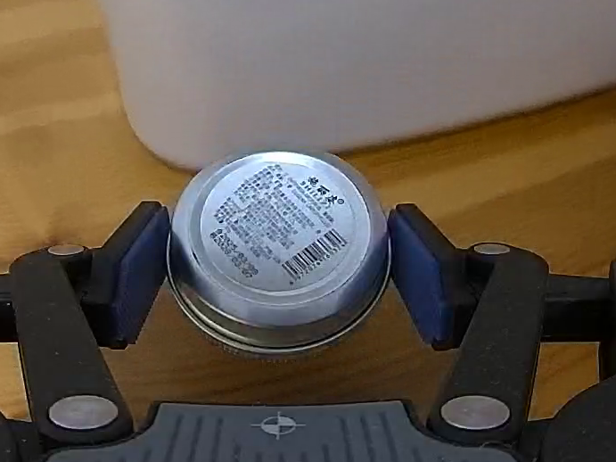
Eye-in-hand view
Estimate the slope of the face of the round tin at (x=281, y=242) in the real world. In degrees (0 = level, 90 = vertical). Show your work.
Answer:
Normal (right, down, forward): x=0.03, y=-0.32, z=-0.95
Up: x=0.04, y=-0.57, z=-0.82
Result: 16°
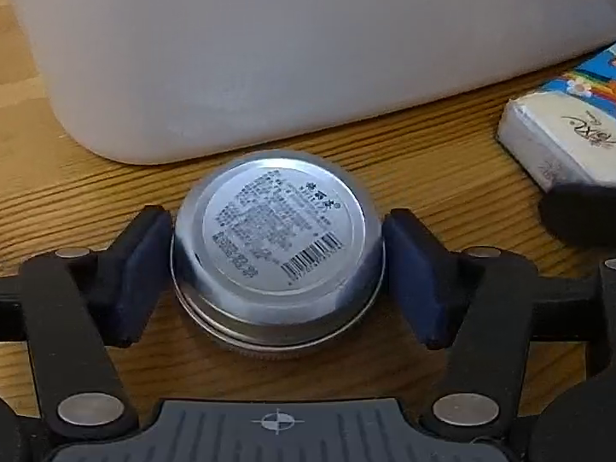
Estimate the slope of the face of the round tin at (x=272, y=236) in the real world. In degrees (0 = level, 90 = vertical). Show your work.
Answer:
Normal (right, down, forward): x=0.03, y=-0.43, z=-0.90
Up: x=0.04, y=-0.53, z=-0.84
Result: 7°
